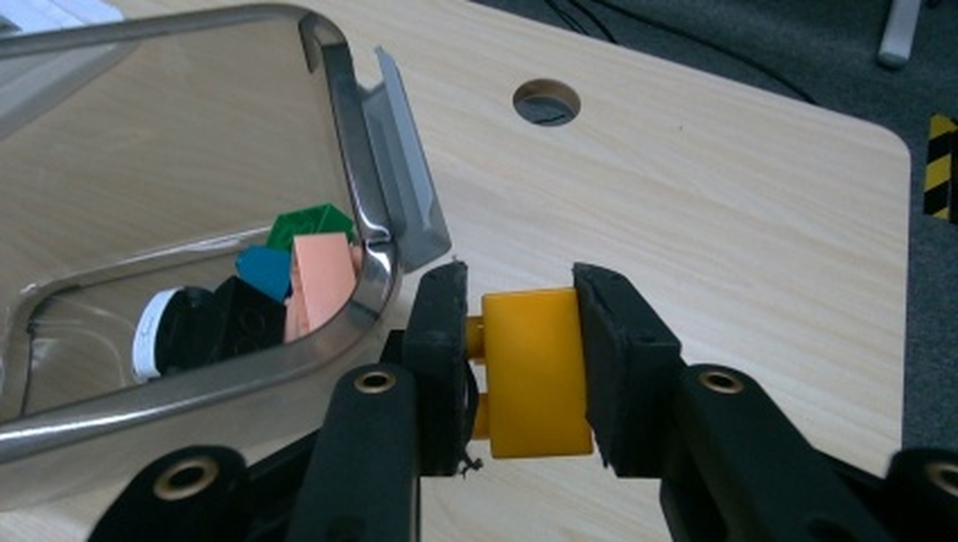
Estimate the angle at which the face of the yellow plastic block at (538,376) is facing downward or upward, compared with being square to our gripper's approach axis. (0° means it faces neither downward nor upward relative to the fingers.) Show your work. Normal (right, down, forward): x=-0.03, y=-0.18, z=-0.98
Fingers: x=-0.01, y=-0.31, z=0.95
Result: Upward by 28°
